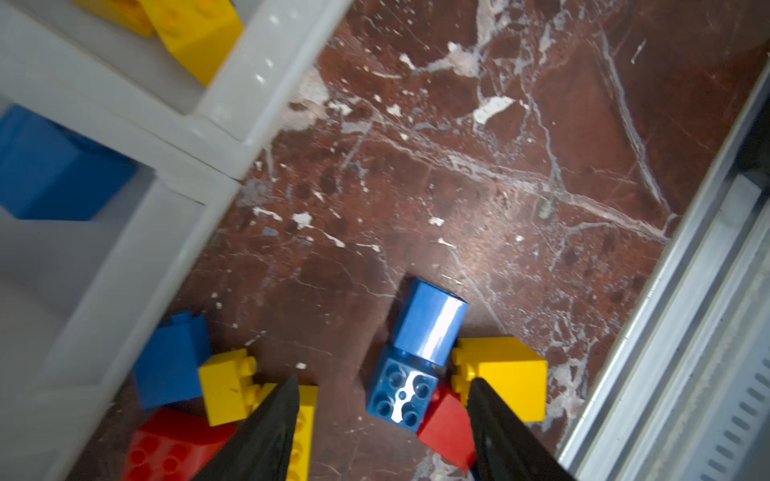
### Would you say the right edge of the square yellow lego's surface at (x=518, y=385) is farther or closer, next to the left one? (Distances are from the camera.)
Farther.

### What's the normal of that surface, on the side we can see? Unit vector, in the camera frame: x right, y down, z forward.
x=0.09, y=0.05, z=-1.00

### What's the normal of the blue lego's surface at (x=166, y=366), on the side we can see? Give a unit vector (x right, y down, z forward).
x=0.12, y=0.07, z=-0.99

